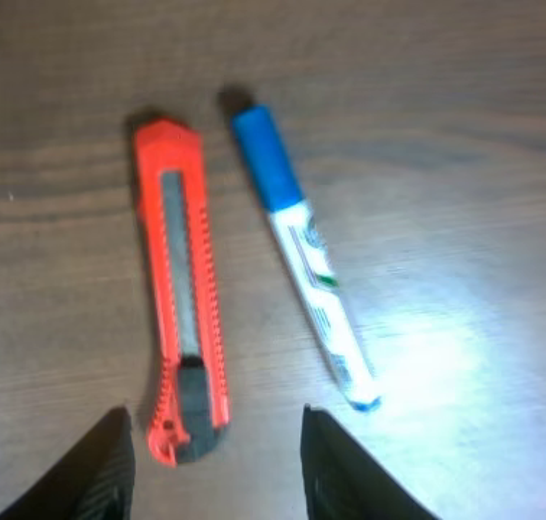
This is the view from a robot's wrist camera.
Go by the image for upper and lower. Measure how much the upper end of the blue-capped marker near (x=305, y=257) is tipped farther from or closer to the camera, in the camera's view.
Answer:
23° closer
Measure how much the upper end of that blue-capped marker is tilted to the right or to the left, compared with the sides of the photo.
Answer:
21° left
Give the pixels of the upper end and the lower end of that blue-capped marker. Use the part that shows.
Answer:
(x=247, y=109) and (x=365, y=410)
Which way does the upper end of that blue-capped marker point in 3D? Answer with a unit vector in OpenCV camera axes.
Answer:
x=-0.36, y=-0.87, z=-0.33
